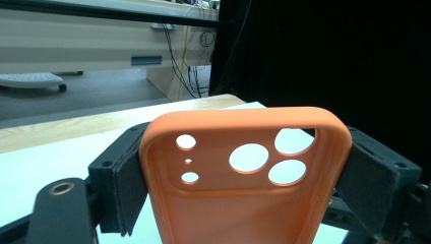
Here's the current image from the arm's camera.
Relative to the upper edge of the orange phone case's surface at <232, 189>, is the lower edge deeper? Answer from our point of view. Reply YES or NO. YES
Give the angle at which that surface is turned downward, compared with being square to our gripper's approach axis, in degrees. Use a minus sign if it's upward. 10
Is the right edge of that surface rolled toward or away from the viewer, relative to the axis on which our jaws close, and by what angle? Away from the viewer by 1°
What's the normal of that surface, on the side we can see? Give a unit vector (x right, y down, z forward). x=0.02, y=0.47, z=-0.88
